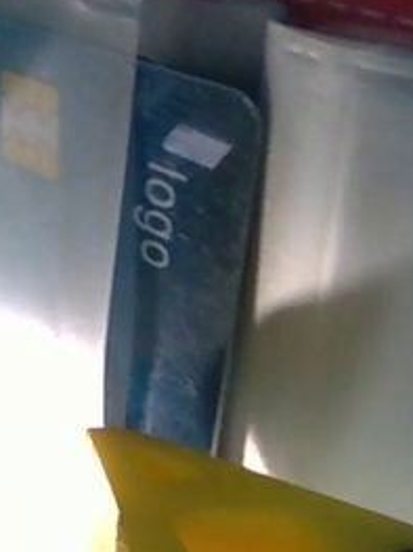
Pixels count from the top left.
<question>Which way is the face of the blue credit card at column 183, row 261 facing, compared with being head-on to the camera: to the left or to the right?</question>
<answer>Left.</answer>
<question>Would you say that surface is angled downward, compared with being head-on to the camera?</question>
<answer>Yes.</answer>
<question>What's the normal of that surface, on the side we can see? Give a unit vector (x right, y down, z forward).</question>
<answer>[-0.51, 0.43, -0.74]</answer>
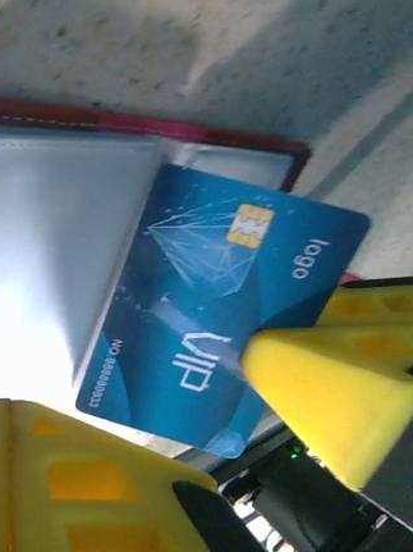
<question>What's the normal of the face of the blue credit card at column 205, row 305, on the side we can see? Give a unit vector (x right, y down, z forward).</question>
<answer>[0.23, 0.42, -0.88]</answer>
